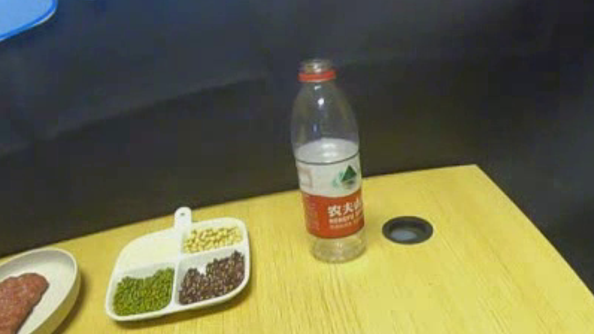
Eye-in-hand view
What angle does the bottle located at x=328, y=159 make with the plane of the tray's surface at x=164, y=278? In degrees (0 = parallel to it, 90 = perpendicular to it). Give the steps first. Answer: Ends: upper x=316, y=59; lower x=338, y=261
Axis, lower to upper (right, down, forward): x=-0.11, y=-0.97, z=-0.23
Other normal: x=-0.18, y=-0.89, z=-0.42
Result: 78°
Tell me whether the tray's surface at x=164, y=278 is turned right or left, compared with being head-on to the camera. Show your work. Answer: Normal (right, down, forward): x=-0.18, y=-0.89, z=-0.42
Result: left
